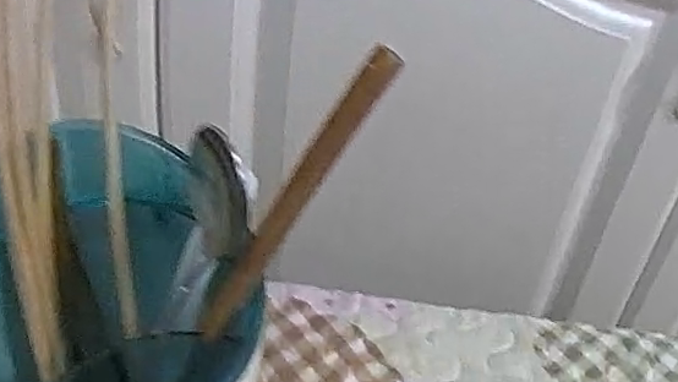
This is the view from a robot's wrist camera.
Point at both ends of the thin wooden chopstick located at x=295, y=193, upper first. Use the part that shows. x=393, y=51 and x=205, y=339
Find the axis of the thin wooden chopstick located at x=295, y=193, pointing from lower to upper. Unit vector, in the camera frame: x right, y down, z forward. x=0.55, y=-0.80, z=-0.24
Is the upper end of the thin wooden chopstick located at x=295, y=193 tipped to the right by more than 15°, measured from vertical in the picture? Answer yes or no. yes
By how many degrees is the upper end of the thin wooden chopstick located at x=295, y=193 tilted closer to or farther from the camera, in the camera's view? closer to the camera by 16°
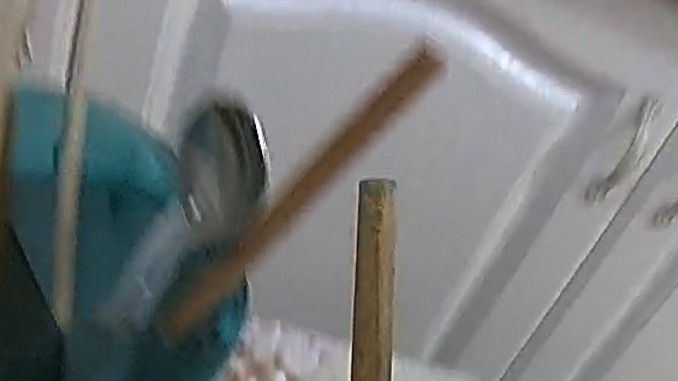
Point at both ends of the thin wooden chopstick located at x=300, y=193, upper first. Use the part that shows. x=436, y=53 and x=169, y=339
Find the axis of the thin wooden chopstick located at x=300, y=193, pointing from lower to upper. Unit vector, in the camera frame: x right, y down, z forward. x=0.68, y=-0.73, z=-0.02
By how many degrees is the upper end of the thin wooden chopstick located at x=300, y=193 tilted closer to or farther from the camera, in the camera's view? closer to the camera by 3°
